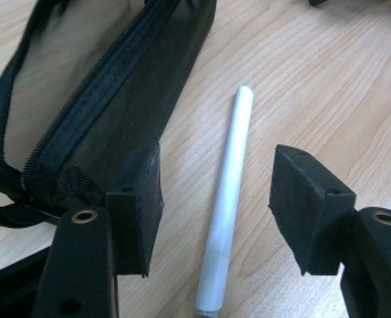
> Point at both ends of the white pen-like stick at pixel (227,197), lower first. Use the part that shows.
(207,316) and (246,86)
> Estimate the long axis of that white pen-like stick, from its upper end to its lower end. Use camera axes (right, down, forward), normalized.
x=-0.21, y=0.84, z=-0.50
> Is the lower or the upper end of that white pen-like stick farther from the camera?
upper
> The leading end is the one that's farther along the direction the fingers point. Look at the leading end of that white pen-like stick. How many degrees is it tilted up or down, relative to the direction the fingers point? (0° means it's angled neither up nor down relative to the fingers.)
42 deg up
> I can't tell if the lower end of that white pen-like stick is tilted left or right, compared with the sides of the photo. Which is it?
left
